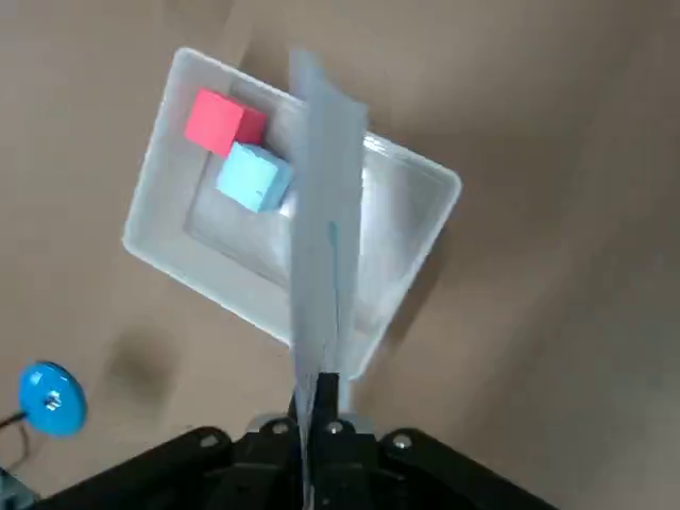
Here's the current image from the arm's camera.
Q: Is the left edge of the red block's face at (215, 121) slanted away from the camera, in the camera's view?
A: Yes
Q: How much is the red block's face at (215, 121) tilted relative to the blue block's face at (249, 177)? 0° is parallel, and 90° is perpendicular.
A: 2°
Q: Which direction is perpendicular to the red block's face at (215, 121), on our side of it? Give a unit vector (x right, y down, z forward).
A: x=-0.25, y=0.21, z=-0.95
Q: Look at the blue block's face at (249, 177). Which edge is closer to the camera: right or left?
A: The right edge
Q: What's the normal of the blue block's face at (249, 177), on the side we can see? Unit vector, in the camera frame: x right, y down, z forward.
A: x=-0.23, y=0.18, z=-0.96
